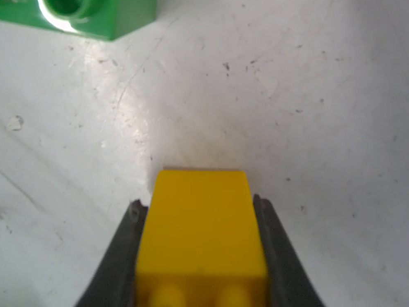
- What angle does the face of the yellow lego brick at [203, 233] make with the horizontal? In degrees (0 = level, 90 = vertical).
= 88 degrees
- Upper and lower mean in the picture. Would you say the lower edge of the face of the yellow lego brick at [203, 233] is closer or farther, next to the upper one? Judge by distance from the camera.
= closer
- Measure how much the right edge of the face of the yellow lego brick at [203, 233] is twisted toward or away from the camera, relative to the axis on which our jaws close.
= 1 degree away
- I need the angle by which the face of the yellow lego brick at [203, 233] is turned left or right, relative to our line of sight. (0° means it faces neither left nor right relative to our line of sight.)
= 3 degrees right
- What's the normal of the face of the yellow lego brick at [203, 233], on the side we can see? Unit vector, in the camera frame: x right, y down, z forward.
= x=0.03, y=-0.84, z=-0.54
